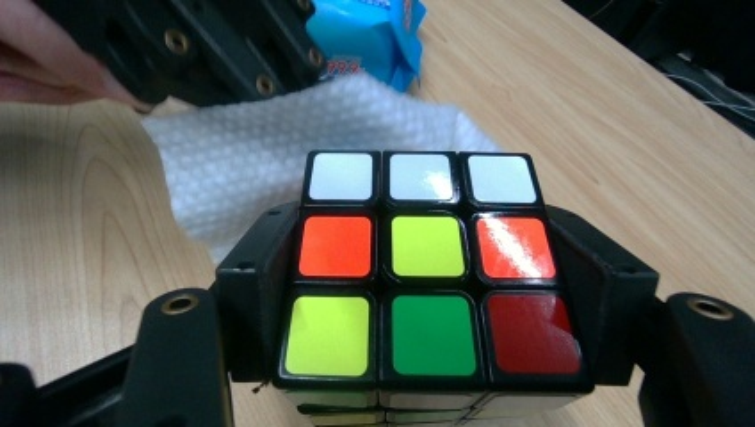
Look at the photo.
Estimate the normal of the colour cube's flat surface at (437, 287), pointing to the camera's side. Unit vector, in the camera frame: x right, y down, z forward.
[0.00, -0.58, -0.81]
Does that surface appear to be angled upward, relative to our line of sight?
Yes
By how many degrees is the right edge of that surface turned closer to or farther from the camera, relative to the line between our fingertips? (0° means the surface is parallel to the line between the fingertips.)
1° closer
